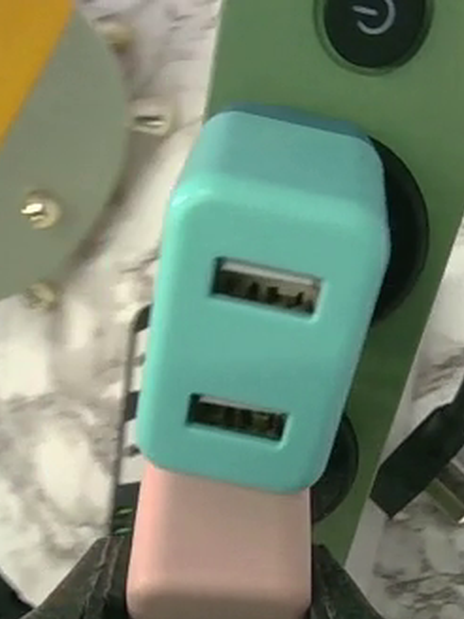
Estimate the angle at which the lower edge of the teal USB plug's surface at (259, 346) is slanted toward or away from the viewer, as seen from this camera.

22 degrees away.

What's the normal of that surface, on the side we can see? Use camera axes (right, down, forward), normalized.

[-0.12, 0.33, -0.93]

